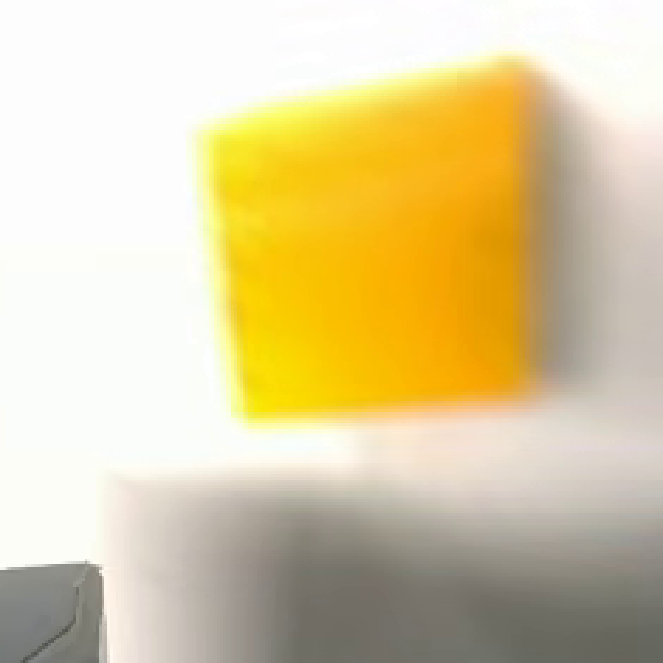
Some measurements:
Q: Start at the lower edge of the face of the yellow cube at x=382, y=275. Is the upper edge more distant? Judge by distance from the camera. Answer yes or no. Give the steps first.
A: Normal (right, down, forward): [-0.16, 0.21, -0.96]
Result: no
